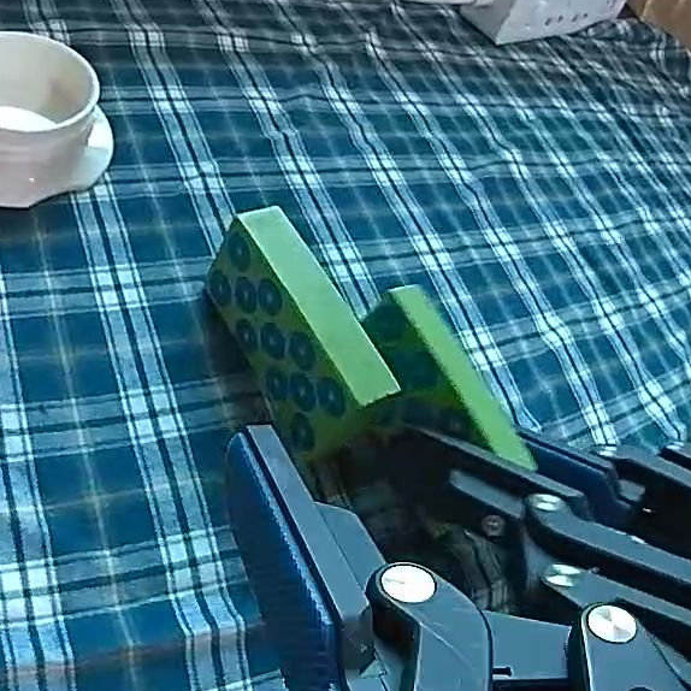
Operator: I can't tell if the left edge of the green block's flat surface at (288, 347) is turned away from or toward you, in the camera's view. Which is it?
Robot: Away.
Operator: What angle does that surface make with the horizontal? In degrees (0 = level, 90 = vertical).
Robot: 86°.
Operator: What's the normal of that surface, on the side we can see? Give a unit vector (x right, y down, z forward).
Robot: [-0.70, 0.22, -0.68]
